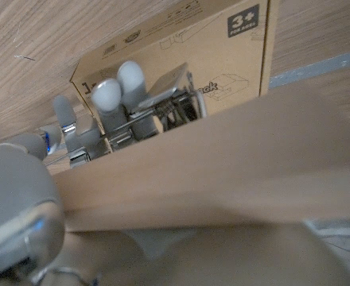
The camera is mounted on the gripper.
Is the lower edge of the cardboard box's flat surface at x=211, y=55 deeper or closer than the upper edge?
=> deeper
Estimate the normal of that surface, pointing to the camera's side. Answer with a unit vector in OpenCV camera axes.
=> x=0.07, y=0.74, z=-0.67
